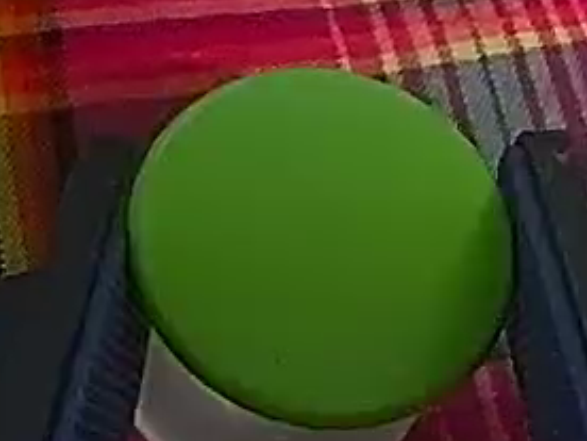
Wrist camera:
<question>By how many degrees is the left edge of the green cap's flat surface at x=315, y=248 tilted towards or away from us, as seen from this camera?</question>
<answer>Towards by 7°.</answer>
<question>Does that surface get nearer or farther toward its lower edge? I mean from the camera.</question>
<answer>Nearer.</answer>
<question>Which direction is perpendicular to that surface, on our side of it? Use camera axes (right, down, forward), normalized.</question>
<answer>(0.10, -0.45, -0.89)</answer>
